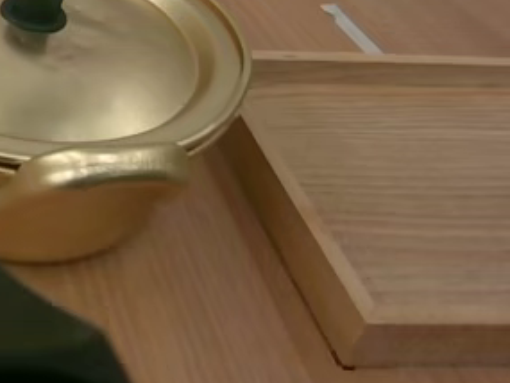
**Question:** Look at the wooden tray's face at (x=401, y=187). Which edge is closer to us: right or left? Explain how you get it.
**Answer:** Normal (right, down, forward): x=0.30, y=-0.70, z=-0.65
Result: The left edge

